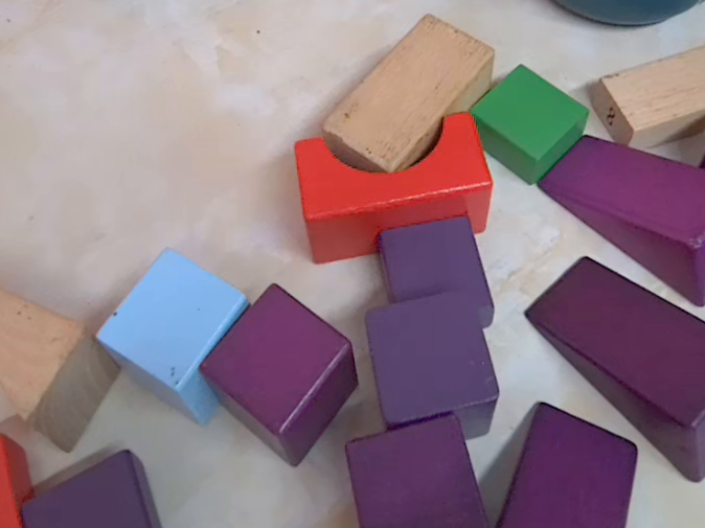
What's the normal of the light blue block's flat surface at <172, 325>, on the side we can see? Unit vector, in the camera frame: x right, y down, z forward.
[-0.06, -0.45, -0.89]
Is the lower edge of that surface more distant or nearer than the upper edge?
nearer
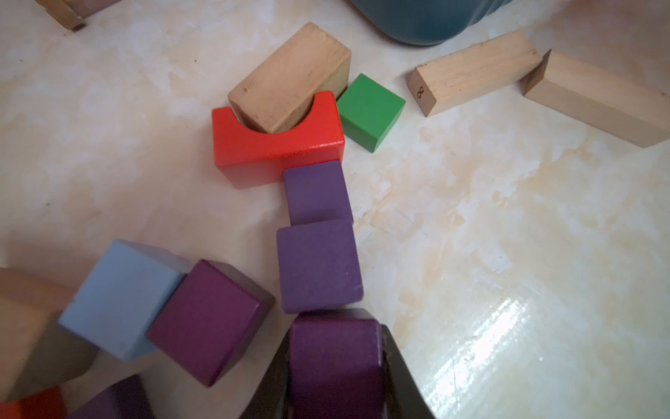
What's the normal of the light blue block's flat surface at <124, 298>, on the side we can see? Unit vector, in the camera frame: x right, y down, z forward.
[0.06, -0.25, -0.97]
